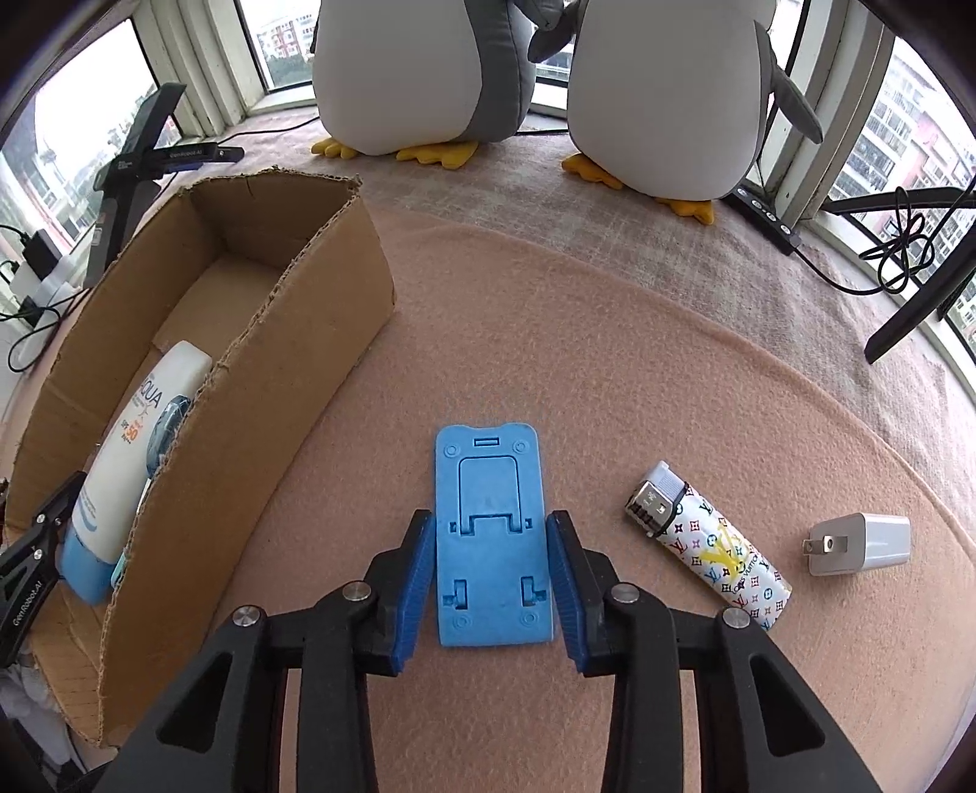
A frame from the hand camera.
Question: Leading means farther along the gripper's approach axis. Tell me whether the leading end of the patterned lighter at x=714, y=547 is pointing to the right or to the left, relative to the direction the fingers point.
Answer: Left

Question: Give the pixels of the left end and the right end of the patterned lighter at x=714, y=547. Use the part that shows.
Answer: x=642, y=479 and x=781, y=615

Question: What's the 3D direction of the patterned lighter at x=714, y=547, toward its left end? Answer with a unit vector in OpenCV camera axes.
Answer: [-0.70, -0.62, 0.35]

